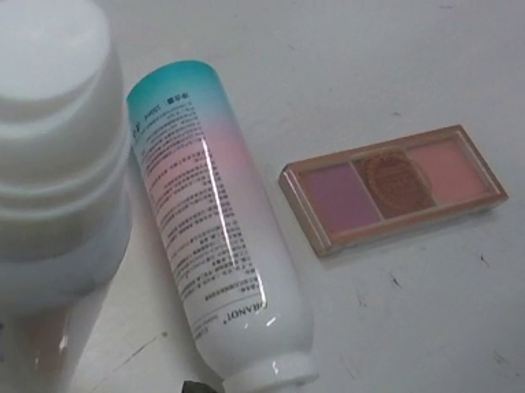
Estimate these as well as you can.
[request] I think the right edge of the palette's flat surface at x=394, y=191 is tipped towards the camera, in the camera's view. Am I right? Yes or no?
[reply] no
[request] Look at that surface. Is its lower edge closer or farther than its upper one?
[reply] closer
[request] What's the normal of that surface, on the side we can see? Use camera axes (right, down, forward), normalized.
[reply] [0.39, -0.54, -0.74]
